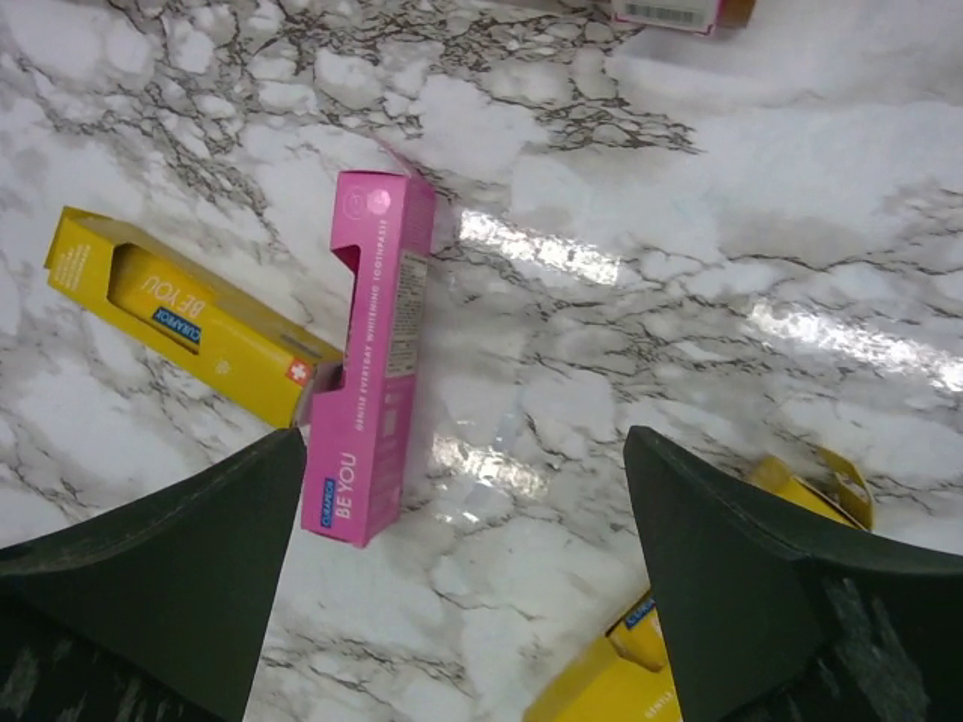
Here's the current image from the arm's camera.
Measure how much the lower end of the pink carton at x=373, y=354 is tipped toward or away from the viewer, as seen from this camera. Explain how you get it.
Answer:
Ends: lower x=348, y=546; upper x=400, y=163
Axis, upper to lower (right, down, forward): x=-0.15, y=0.98, z=0.10
Result: 7° away from the viewer
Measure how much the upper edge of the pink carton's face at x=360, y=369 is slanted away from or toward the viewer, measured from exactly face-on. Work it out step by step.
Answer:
Normal (right, down, forward): x=-0.26, y=0.05, z=-0.96
Result: 4° toward the viewer
